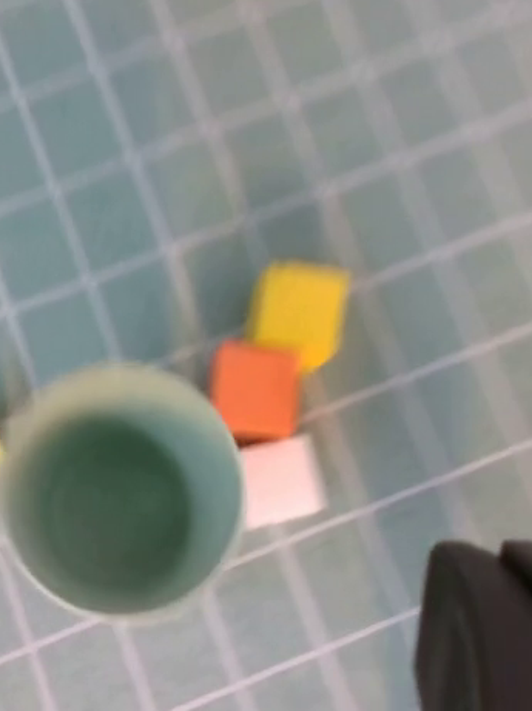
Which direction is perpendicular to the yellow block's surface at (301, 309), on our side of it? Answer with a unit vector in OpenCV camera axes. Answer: x=0.17, y=-0.12, z=-0.98
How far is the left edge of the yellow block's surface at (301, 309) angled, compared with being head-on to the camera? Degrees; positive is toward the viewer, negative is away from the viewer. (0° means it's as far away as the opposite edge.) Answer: 12
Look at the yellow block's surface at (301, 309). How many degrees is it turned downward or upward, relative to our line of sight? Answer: 10° up
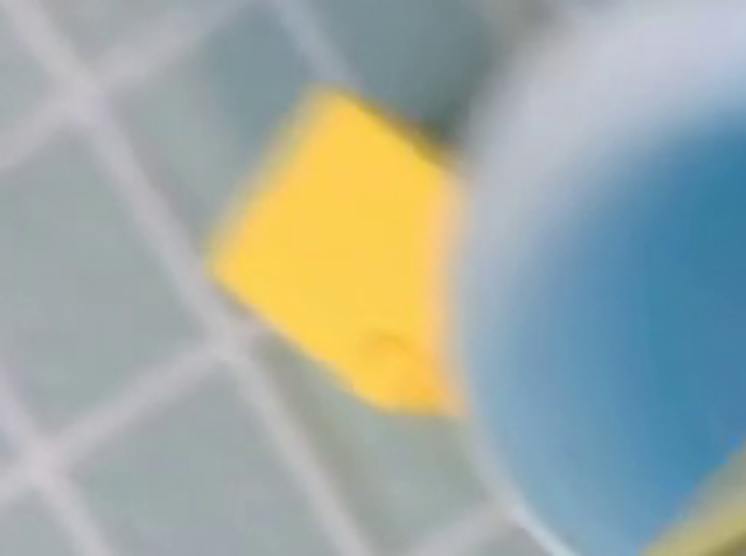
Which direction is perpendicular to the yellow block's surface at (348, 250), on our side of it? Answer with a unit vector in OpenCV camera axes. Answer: x=-0.25, y=-0.02, z=-0.97
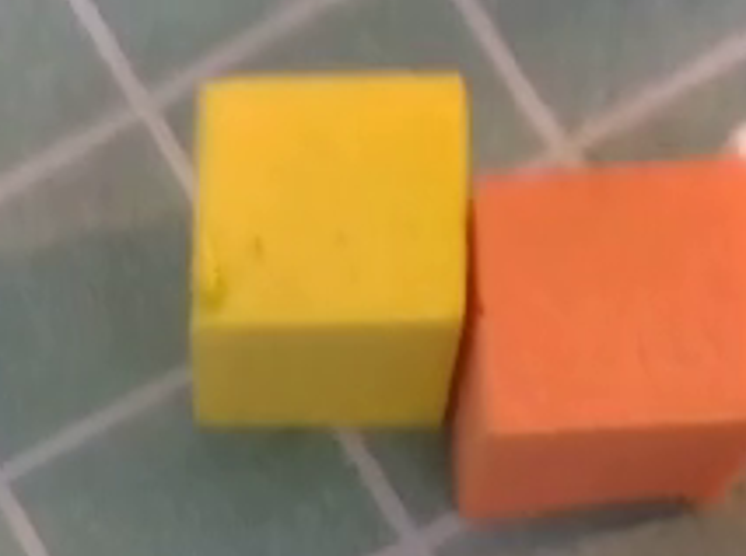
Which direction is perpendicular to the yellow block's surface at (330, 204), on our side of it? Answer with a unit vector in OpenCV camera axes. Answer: x=-0.01, y=-0.41, z=-0.91
